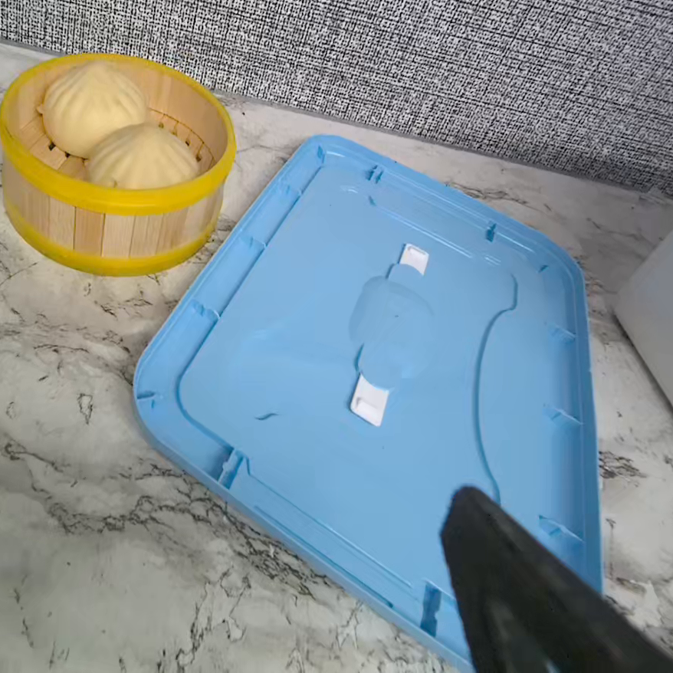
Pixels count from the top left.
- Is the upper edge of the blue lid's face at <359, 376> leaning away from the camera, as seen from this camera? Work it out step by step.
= Normal (right, down, forward): [0.37, -0.58, -0.72]
Result: Yes.
